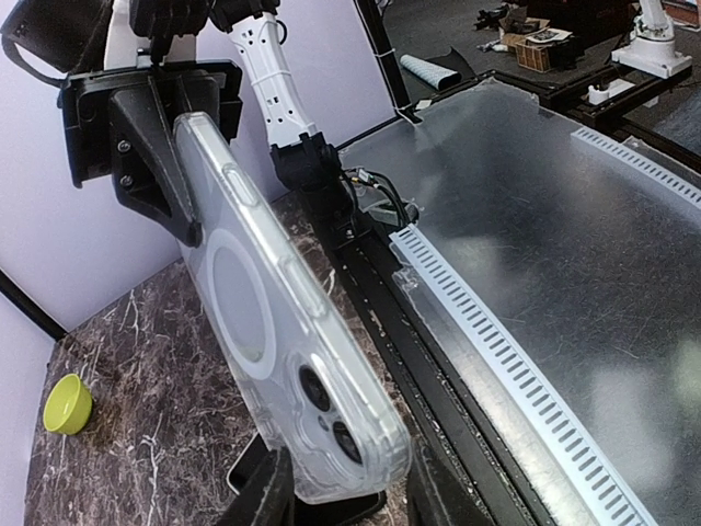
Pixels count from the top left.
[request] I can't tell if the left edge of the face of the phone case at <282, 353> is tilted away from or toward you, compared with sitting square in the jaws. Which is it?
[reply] Away from me.
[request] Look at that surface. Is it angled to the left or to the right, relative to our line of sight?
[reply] To the left.
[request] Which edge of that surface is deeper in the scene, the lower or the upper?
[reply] The lower edge.
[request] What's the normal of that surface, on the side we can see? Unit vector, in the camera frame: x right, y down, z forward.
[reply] [-0.74, 0.21, -0.65]
